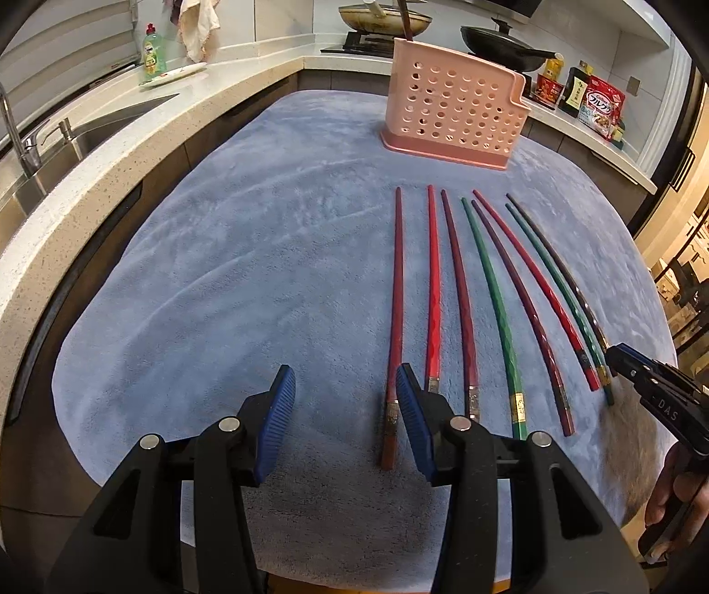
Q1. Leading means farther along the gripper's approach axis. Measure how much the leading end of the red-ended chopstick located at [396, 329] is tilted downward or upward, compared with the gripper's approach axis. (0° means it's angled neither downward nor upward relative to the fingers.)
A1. 41° up.

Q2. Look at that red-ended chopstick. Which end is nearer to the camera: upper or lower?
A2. Lower.

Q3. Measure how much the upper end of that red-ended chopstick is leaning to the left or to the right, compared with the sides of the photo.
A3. 3° right.

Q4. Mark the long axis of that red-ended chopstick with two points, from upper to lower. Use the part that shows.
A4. [398, 187] and [385, 469]

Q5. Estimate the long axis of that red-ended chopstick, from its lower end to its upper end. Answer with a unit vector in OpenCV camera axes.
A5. [0.11, -0.83, 0.55]

